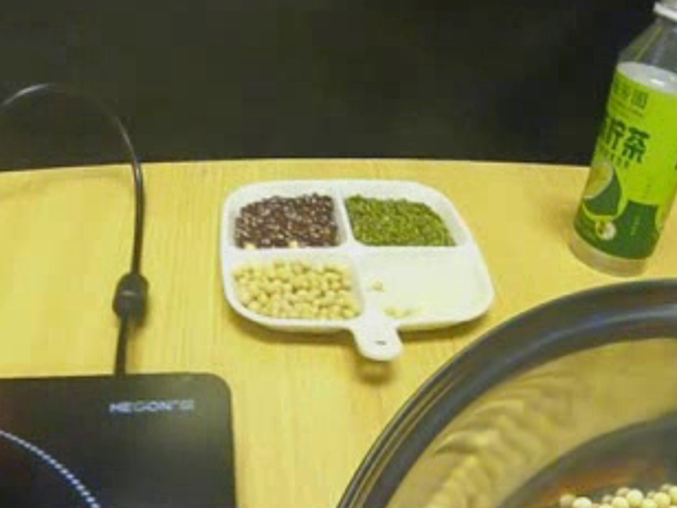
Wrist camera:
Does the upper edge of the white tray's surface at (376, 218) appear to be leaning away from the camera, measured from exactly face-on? Yep
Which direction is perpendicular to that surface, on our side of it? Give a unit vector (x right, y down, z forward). [0.05, -0.80, -0.60]
